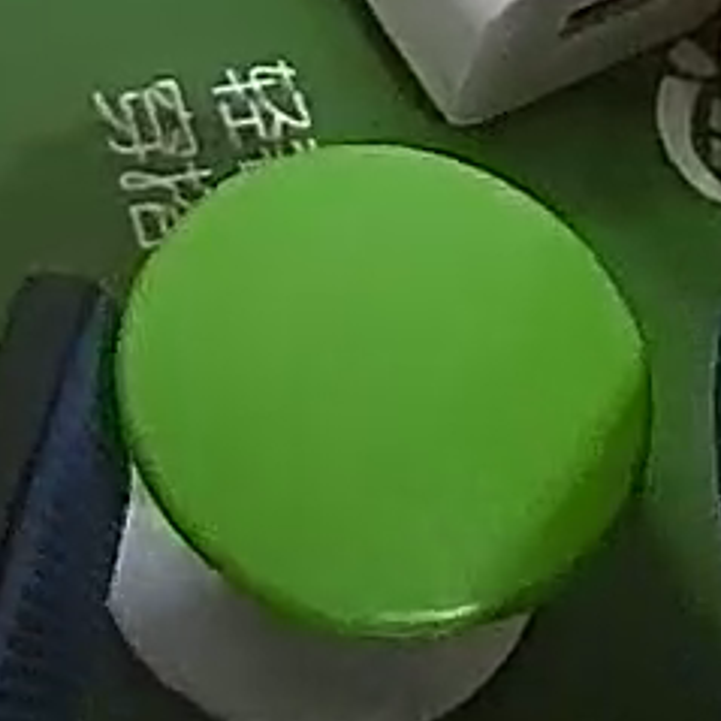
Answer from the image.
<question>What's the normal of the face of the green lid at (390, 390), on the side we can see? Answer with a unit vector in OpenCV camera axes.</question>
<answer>(0.19, -0.38, -0.91)</answer>
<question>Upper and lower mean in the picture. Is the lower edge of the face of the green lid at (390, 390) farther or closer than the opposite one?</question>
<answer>Closer</answer>
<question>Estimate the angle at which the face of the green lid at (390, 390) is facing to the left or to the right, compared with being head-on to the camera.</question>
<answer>Right by 13 degrees</answer>
